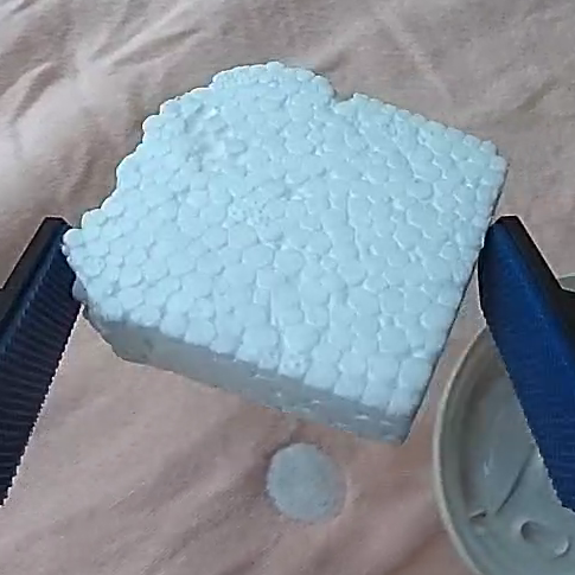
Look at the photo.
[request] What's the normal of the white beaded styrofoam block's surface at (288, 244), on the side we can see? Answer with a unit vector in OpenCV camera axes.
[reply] (0.02, -0.52, -0.85)
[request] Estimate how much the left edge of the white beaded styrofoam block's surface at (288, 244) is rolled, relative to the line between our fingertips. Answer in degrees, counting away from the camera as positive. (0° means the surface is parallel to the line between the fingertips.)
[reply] 0
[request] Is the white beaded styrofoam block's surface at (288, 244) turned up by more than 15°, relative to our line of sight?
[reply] Yes
